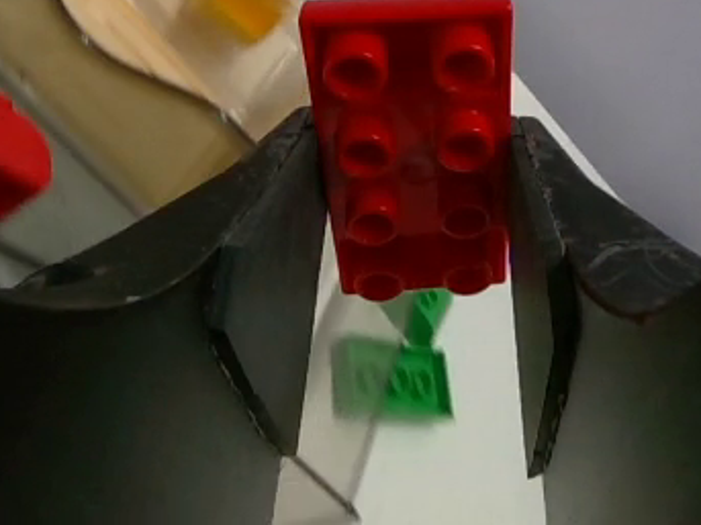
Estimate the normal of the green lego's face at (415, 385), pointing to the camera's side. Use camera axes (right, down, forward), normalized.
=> [0.63, -0.32, -0.71]
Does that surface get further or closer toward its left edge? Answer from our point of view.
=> closer
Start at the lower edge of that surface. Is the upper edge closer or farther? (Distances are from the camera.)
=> farther
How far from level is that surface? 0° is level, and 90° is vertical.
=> 5 degrees
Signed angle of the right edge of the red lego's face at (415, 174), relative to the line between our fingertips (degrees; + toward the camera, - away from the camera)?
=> -4
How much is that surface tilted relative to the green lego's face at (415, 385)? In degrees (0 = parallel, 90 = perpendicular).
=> 76 degrees
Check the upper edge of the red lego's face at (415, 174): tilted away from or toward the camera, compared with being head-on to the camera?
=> toward the camera
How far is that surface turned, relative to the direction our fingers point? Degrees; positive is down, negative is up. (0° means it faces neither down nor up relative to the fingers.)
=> -20
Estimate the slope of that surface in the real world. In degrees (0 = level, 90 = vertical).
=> 79 degrees
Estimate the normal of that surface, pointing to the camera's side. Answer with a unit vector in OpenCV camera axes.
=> [-0.03, 0.72, -0.69]
